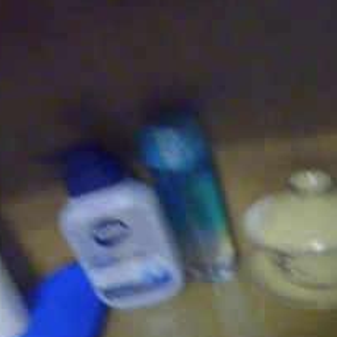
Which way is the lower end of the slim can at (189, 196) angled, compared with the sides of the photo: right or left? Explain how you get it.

Ends: lower (217, 282); upper (160, 114)
Result: right

